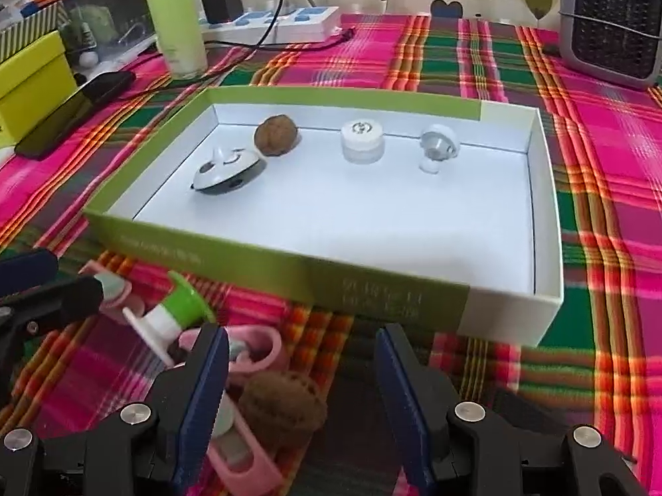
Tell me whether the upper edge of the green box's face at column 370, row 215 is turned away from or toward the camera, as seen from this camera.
Away from the camera
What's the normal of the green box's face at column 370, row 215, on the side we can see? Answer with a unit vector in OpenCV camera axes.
x=-0.10, y=-0.66, z=-0.74
